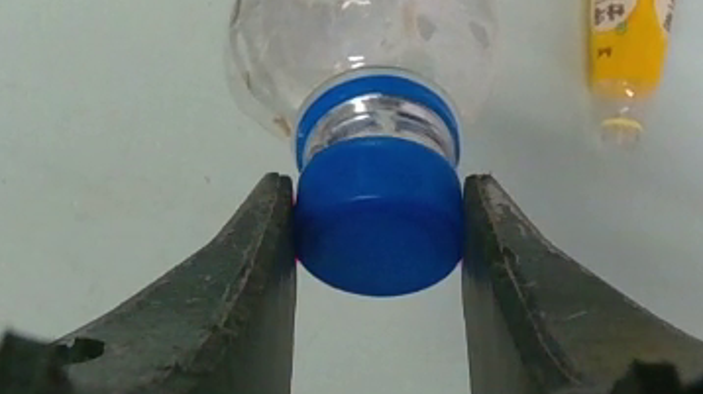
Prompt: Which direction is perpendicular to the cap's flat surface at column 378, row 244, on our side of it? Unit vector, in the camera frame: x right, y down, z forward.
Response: x=-0.05, y=0.63, z=-0.77

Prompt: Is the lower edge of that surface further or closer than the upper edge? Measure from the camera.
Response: further

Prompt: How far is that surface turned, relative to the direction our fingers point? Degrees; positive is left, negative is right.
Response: 1

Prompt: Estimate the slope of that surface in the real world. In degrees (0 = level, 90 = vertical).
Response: 58 deg

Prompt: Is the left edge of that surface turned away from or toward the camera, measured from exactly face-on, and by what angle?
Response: away by 2 deg

